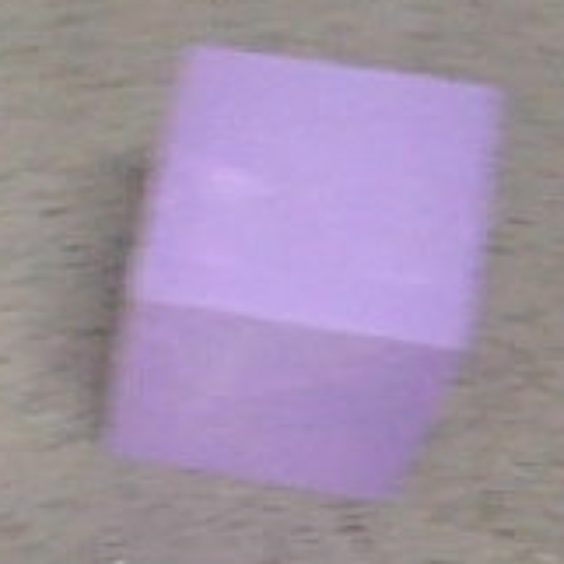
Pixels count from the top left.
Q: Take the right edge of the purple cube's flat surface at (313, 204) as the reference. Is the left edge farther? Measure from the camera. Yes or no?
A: No.
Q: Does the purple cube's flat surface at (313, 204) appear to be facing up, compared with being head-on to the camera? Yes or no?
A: Yes.
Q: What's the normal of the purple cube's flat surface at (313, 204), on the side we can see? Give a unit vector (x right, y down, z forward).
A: [0.17, -0.55, -0.82]
